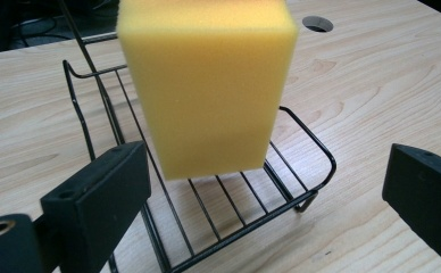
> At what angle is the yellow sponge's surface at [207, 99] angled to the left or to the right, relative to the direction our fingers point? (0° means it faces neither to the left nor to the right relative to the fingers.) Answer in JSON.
{"direction": "right", "degrees": 8}
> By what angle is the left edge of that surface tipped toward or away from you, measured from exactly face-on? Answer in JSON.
{"direction": "toward", "degrees": 2}
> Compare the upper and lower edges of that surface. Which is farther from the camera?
The lower edge
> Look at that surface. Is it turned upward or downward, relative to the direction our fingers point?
Down
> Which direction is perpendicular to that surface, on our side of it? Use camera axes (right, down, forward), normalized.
(0.07, 0.76, -0.64)
